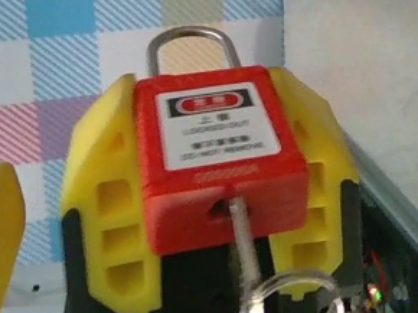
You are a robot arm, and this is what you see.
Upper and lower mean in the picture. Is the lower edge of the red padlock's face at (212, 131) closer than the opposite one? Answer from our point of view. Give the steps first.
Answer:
Normal (right, down, forward): [-0.05, -0.73, -0.68]
Result: yep
